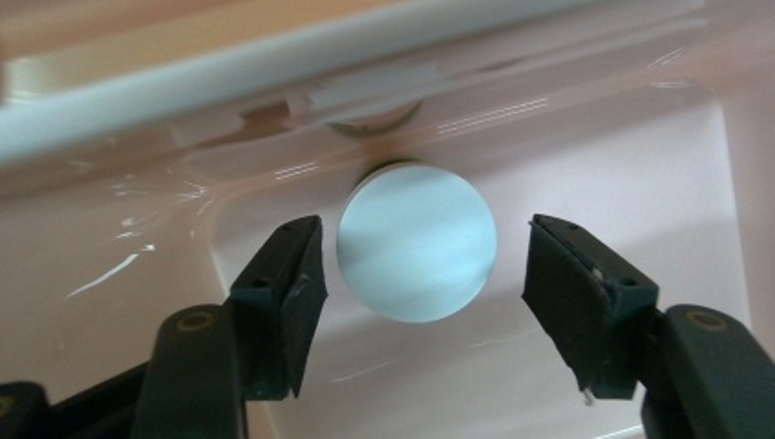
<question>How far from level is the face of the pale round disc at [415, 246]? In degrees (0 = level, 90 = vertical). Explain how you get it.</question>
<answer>Normal (right, down, forward): x=-0.01, y=0.12, z=-0.99
Up: x=0.06, y=0.18, z=-0.98
Result: 5 degrees.</answer>
